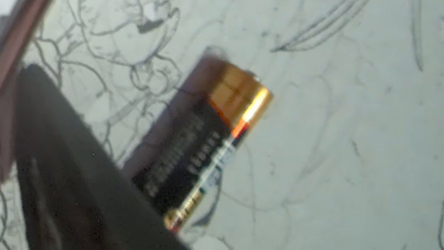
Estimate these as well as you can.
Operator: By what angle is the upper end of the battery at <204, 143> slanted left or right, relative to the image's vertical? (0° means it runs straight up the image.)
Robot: 36 degrees right
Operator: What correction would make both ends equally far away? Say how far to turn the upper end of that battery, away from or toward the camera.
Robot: 0 degrees
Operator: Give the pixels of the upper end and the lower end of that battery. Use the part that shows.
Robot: <253, 75> and <153, 212>
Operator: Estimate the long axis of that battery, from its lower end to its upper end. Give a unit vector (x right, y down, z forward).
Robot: [0.62, -0.79, 0.04]
